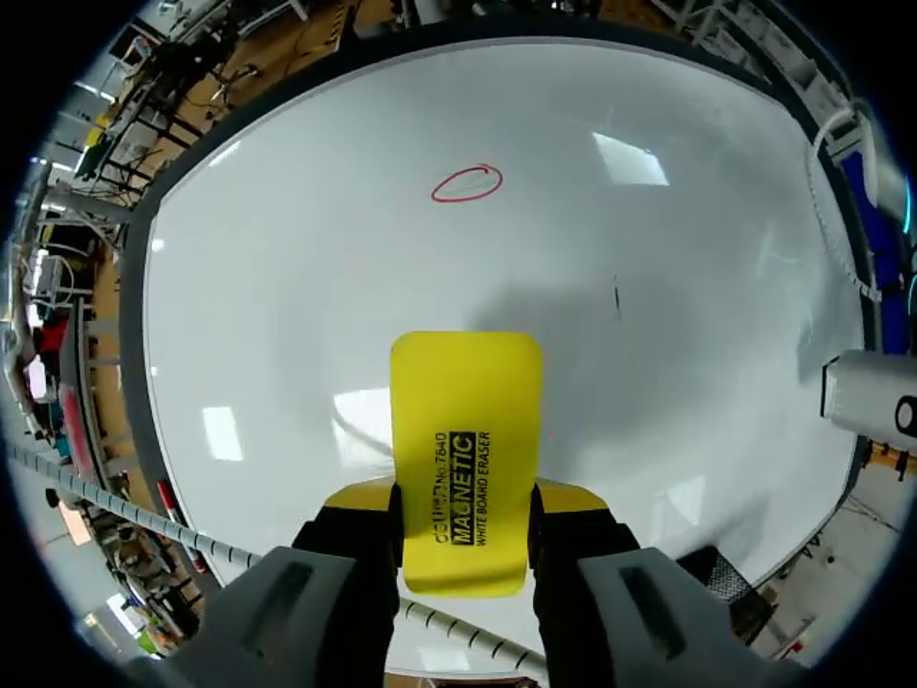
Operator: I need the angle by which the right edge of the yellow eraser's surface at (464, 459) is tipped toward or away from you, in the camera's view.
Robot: 2 deg toward me
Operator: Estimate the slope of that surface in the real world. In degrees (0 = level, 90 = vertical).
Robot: 5 deg
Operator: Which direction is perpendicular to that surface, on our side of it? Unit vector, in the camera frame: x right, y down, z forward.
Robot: (-0.05, -0.05, -1.00)
